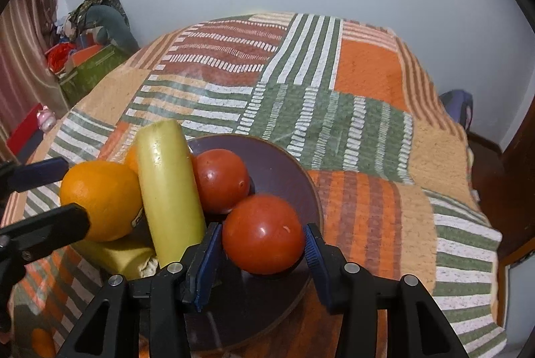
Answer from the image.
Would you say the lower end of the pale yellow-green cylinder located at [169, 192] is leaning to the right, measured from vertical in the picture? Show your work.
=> Ends: lower [184, 263]; upper [161, 120]
Result: yes
